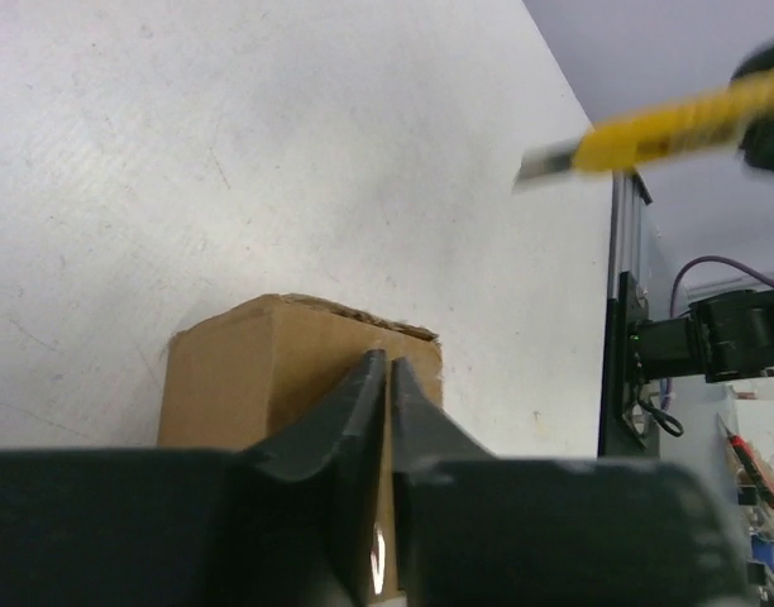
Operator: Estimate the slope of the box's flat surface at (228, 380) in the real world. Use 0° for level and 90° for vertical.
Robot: 87 deg
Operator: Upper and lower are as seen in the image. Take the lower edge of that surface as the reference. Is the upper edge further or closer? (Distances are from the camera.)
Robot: further
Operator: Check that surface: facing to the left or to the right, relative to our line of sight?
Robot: left
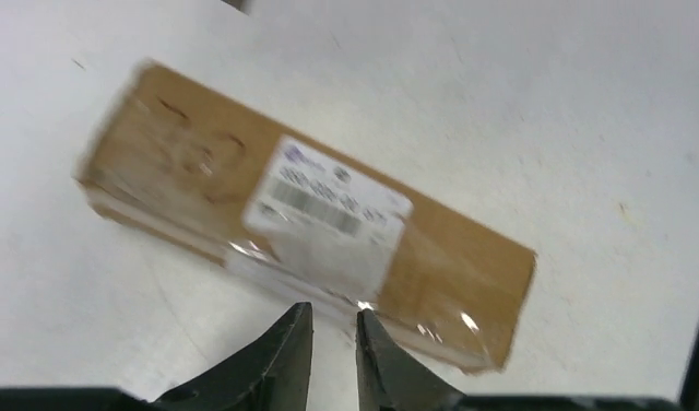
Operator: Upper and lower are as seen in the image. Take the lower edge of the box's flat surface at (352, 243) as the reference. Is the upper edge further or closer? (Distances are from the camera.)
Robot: further
